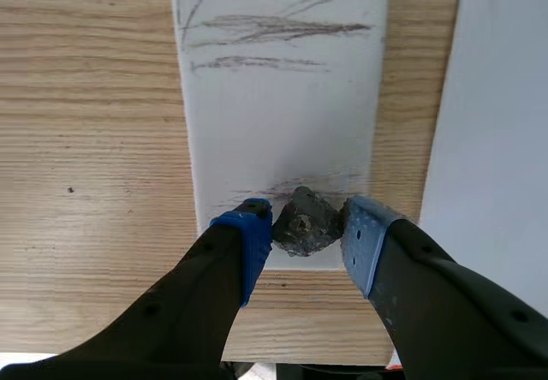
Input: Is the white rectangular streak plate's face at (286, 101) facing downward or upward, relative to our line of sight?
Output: Down.
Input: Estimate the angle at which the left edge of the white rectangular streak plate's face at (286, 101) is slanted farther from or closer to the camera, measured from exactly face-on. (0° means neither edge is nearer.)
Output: 1 deg farther.
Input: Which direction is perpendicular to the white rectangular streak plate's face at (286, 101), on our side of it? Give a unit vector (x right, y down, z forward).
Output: x=-0.04, y=0.39, z=-0.92
